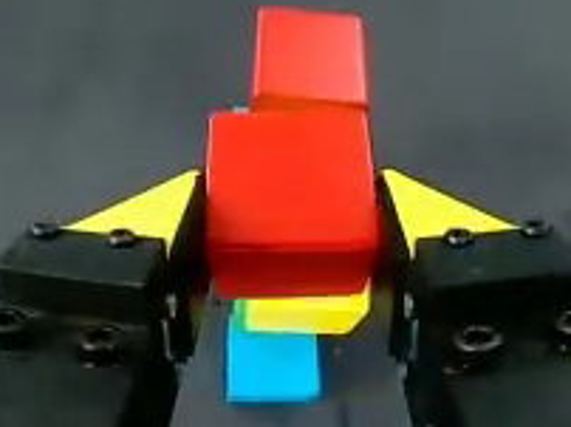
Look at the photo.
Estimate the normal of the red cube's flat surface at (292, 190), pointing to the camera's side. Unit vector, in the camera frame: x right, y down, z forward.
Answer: x=-0.01, y=-0.44, z=-0.90
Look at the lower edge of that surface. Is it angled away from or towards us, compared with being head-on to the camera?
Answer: towards
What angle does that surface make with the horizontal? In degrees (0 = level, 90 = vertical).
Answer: 7 degrees
